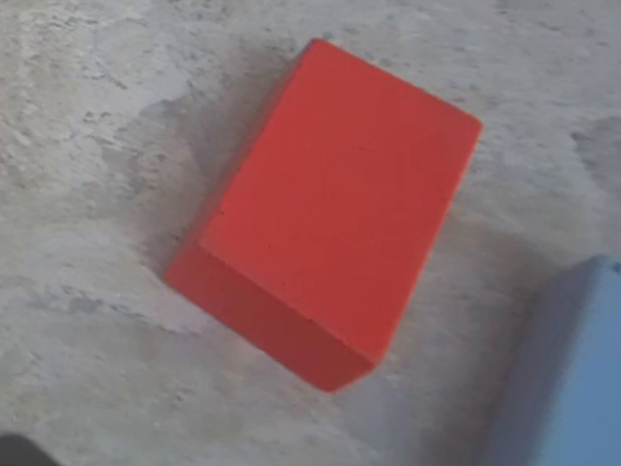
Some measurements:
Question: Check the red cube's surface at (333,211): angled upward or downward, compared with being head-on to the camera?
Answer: Upward.

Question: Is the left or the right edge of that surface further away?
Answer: The right edge.

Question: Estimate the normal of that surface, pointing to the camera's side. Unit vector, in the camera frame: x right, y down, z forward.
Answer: [0.46, -0.46, -0.76]

